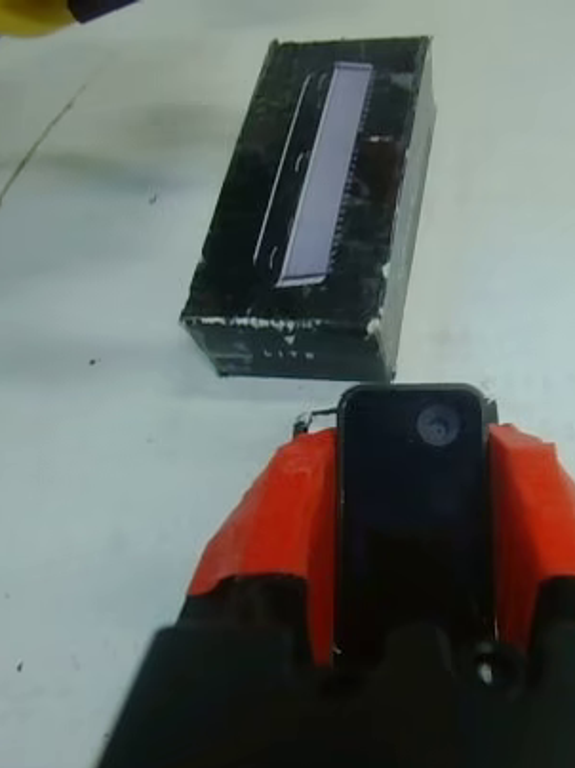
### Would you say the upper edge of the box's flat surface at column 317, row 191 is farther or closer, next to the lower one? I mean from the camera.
Farther

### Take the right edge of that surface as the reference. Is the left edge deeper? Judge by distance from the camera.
Yes

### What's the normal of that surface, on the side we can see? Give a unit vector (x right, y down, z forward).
[-0.28, -0.52, -0.81]

